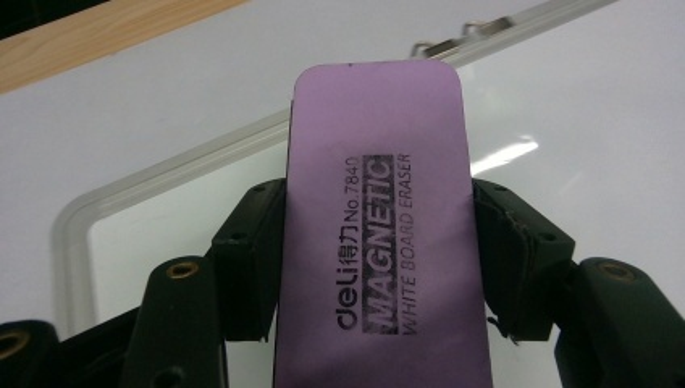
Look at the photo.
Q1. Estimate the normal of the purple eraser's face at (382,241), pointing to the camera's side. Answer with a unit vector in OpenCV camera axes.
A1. [-0.09, -0.32, -0.94]

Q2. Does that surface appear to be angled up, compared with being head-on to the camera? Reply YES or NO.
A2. YES

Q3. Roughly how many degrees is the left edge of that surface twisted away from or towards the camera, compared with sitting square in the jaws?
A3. 5° away from the camera

